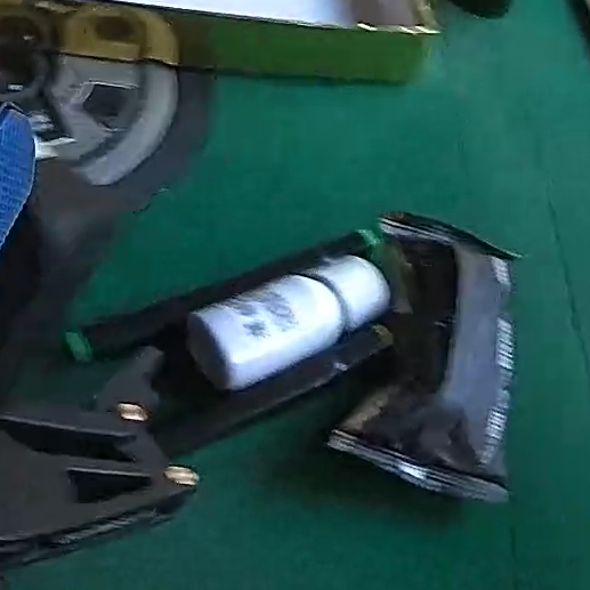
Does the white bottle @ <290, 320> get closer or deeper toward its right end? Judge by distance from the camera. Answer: deeper
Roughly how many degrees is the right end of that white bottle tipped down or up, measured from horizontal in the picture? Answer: up by 25 degrees
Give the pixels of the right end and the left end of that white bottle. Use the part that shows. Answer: <383, 273> and <195, 362>
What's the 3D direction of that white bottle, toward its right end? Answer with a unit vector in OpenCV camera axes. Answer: (0.78, -0.39, 0.48)
